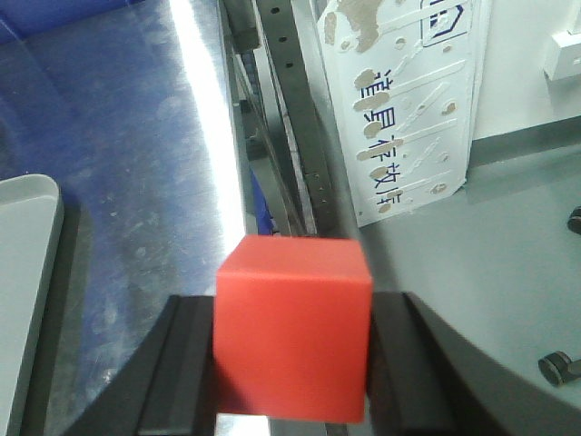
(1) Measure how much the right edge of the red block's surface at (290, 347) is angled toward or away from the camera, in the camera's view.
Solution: 2 deg toward.
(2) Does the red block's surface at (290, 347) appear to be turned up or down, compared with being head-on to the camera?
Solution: Down.
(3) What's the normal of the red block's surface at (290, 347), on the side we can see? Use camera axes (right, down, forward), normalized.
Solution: (-0.03, 0.21, -0.98)
